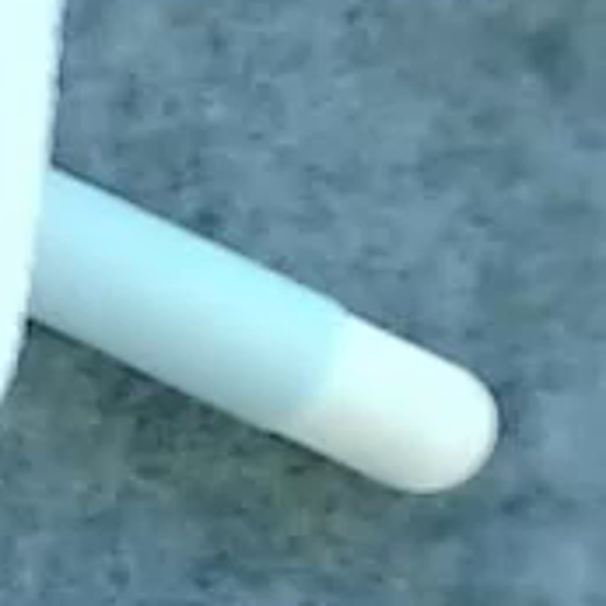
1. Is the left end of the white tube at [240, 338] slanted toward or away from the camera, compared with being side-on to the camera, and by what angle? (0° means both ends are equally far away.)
toward the camera by 14°
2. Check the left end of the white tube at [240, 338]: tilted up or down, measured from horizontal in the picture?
up
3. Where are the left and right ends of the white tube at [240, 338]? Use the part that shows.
[20, 228] and [486, 460]
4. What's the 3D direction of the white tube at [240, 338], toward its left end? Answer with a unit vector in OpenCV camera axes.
[-0.85, -0.47, -0.25]
